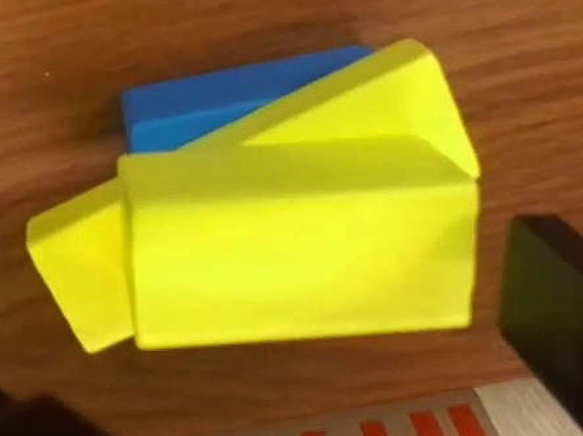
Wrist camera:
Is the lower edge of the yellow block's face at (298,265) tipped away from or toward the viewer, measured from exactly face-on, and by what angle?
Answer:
27 deg away
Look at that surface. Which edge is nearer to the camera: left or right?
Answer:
Left
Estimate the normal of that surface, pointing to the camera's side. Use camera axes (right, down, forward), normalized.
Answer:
x=0.15, y=0.40, z=-0.91
